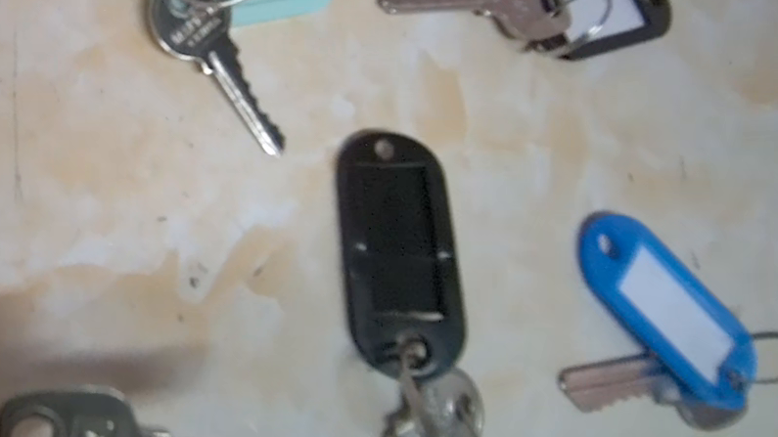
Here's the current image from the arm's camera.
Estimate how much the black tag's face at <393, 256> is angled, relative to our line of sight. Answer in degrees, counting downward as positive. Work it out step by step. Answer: Normal (right, down, forward): (0.56, -0.15, -0.82)
Result: -7
